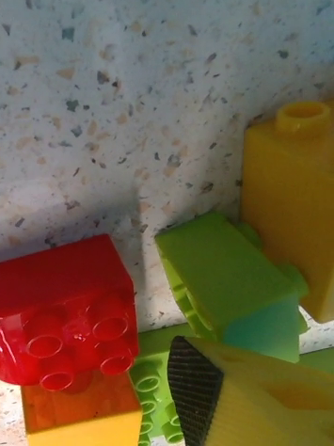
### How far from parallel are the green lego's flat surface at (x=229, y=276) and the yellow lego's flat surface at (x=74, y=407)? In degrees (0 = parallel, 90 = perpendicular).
15°

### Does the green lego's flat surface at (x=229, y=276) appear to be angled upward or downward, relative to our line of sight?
up

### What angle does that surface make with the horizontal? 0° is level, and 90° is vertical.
79°

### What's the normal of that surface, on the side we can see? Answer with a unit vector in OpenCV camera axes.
[-0.02, -0.62, -0.78]

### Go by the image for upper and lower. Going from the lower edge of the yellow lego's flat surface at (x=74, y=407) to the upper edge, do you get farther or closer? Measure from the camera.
farther

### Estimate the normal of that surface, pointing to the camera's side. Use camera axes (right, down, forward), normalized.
[0.23, -0.66, -0.71]

